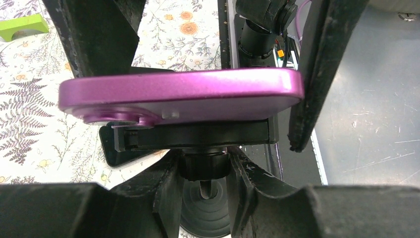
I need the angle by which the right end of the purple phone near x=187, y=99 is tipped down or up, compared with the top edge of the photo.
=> 4 degrees up
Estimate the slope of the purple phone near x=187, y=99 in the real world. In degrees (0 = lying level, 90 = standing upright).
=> 3 degrees
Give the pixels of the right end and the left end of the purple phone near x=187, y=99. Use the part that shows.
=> x=303, y=92 and x=58, y=107
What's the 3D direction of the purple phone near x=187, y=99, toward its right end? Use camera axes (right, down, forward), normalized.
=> x=1.00, y=-0.06, z=0.03
